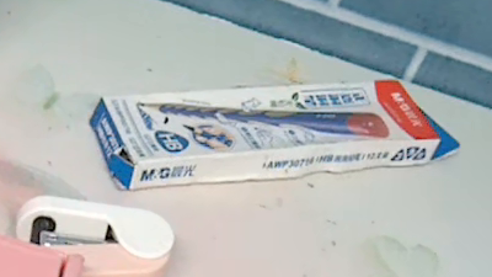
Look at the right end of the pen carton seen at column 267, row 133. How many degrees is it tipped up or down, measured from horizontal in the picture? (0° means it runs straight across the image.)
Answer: Up by 5 degrees
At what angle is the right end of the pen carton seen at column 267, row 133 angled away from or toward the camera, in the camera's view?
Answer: Away by 36 degrees
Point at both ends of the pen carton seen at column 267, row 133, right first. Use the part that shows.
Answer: column 459, row 116 and column 92, row 149
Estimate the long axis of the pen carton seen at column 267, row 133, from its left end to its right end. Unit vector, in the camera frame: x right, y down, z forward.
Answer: (0.84, -0.04, 0.54)
